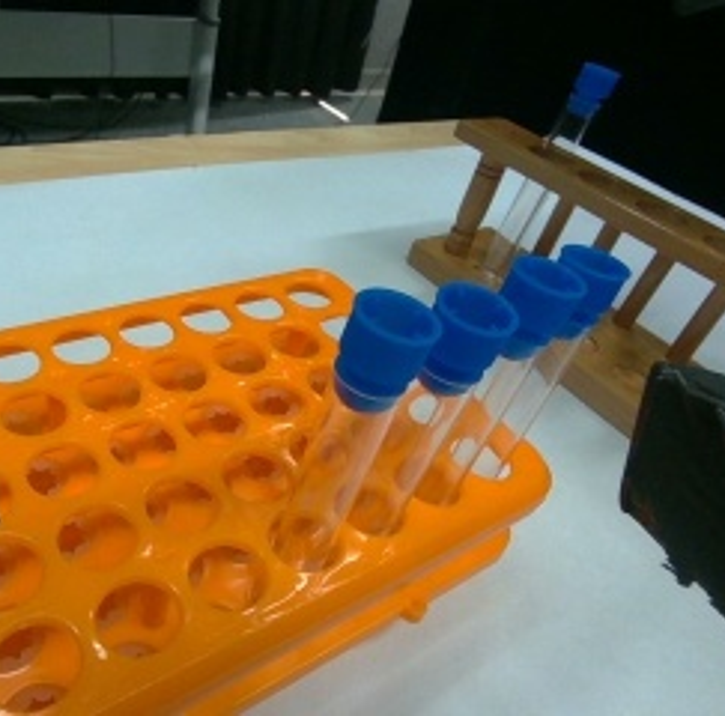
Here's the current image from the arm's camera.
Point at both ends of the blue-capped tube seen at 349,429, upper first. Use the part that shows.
403,294 and 293,566
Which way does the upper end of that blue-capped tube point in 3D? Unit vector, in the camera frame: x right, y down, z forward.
[0.28, -0.74, -0.62]
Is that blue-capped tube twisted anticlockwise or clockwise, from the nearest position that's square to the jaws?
clockwise
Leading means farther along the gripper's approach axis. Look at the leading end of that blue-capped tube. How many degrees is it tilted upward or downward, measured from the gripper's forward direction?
downward by 66°
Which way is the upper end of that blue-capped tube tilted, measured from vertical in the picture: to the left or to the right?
to the right
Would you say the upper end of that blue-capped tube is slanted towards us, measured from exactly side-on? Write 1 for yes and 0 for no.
1
